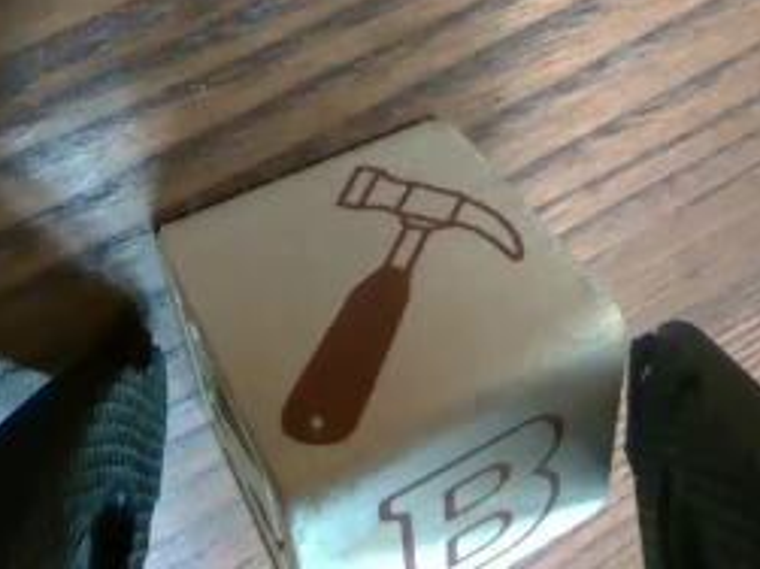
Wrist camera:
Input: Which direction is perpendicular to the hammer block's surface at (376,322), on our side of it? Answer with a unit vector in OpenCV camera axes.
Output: [-0.09, -0.68, -0.73]
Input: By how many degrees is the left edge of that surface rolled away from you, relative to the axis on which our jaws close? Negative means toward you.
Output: 5
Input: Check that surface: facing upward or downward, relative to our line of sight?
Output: up
